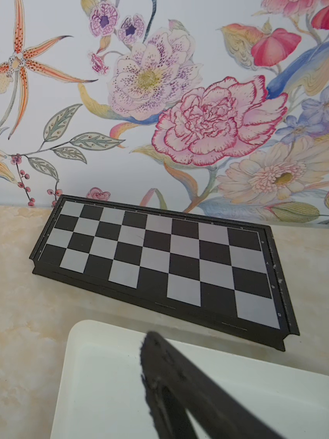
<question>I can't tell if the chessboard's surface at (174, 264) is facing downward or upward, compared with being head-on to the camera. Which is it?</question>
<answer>up</answer>
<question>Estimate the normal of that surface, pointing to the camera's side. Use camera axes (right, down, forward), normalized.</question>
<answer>x=0.15, y=-0.73, z=-0.67</answer>
